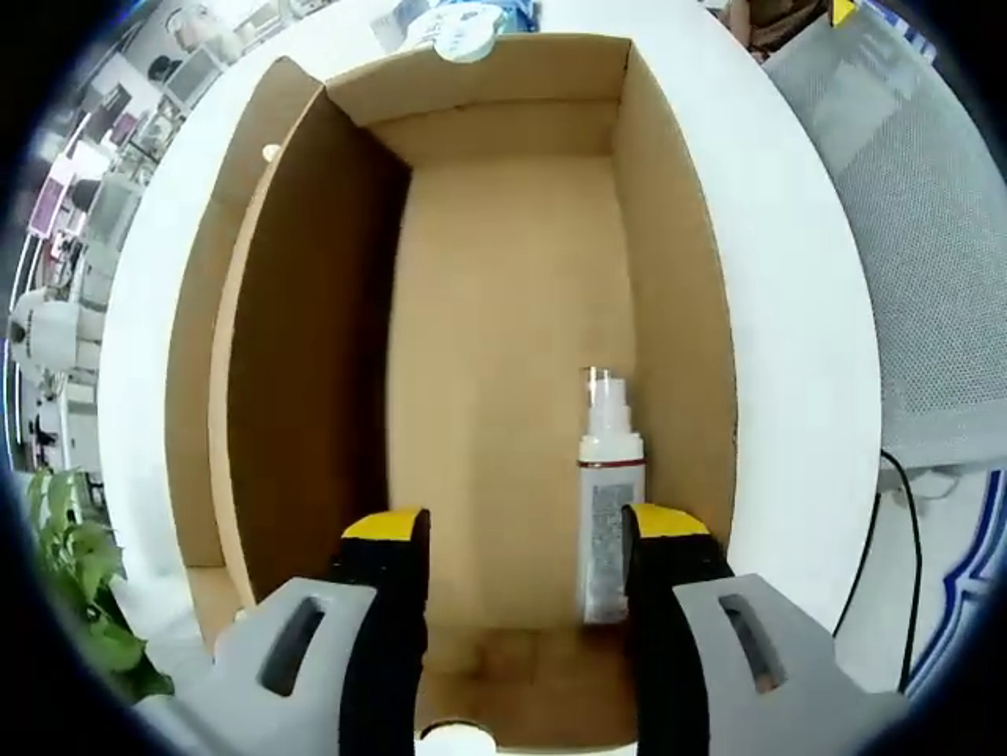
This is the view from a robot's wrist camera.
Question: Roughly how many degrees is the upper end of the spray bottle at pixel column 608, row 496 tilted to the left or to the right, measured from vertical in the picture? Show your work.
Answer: Ends: upper column 611, row 367; lower column 594, row 623
Result: 4° right.

